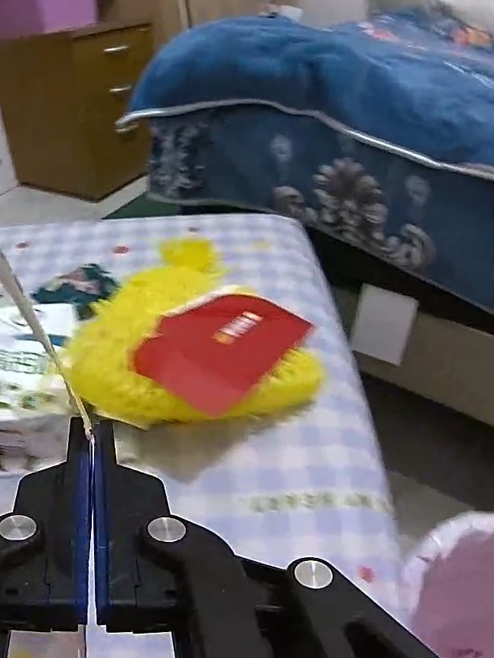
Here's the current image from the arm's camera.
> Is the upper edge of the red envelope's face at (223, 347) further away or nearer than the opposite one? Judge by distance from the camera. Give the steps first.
Normal (right, down, forward): x=0.30, y=-0.82, z=-0.50
Result: further away
